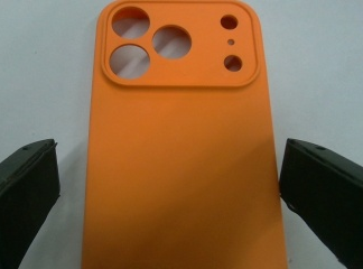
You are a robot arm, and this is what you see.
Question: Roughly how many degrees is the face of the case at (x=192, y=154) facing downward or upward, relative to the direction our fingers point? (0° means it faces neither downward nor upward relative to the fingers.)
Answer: 29° up.

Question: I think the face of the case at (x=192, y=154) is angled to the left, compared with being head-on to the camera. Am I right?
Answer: No.

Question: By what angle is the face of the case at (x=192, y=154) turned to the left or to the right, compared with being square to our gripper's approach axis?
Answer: 0°.

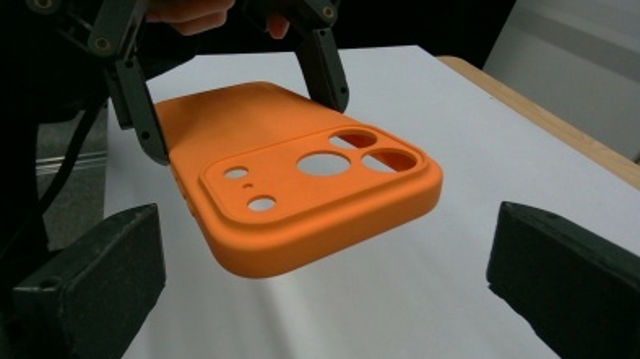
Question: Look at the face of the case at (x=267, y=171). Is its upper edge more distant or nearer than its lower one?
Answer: More distant.

